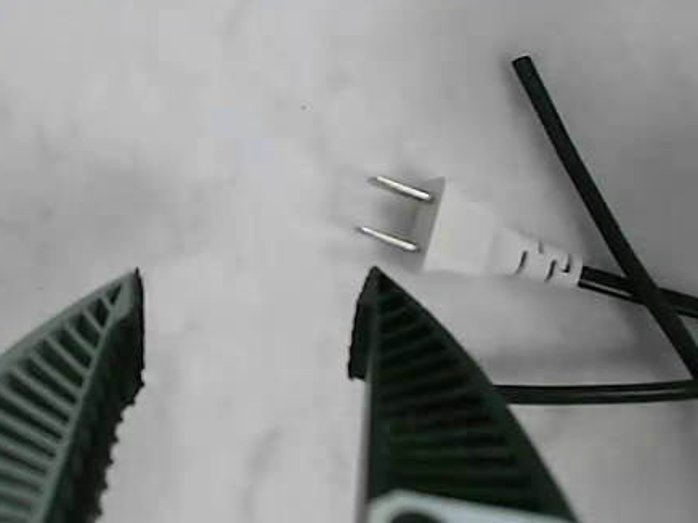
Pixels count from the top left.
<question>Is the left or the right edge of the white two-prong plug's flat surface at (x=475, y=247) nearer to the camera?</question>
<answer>left</answer>
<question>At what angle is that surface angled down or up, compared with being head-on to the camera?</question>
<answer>4° down</answer>
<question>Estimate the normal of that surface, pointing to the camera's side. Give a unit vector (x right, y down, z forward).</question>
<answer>[0.34, 0.08, -0.94]</answer>
